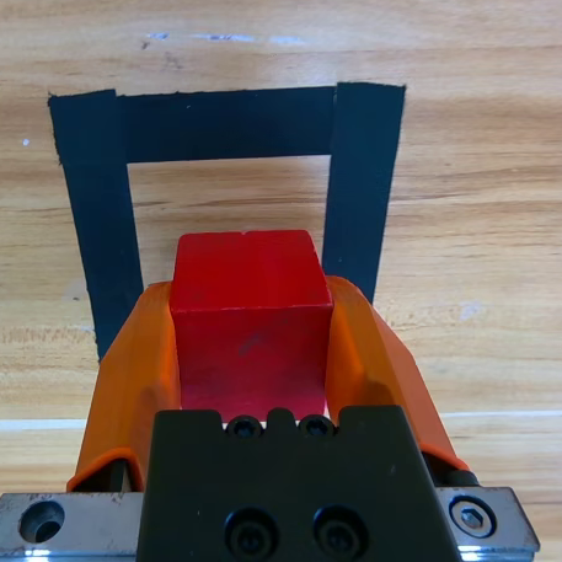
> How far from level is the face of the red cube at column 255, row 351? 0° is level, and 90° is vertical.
1 degree
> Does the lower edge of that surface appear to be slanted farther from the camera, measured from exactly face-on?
yep
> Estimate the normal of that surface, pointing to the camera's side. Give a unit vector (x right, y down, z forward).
(0.12, 0.52, -0.84)
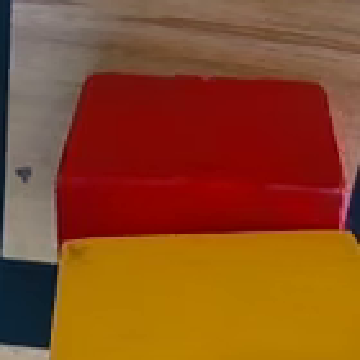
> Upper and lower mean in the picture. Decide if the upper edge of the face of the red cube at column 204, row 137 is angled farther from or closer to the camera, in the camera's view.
farther
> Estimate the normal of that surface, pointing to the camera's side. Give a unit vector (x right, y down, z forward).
(0.04, -0.91, -0.42)
